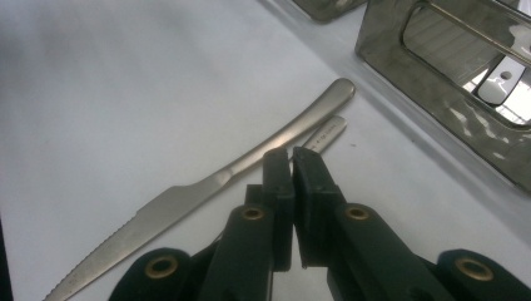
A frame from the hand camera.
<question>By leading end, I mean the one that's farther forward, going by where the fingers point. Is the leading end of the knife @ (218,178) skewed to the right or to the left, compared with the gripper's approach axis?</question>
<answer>To the right</answer>
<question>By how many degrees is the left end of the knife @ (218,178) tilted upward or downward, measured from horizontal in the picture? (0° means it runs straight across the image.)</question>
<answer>34 deg downward</answer>
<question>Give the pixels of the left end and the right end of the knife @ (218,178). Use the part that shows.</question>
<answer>(42,295) and (355,87)</answer>
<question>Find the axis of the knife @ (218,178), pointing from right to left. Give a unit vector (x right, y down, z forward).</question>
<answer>(-0.81, 0.54, -0.22)</answer>
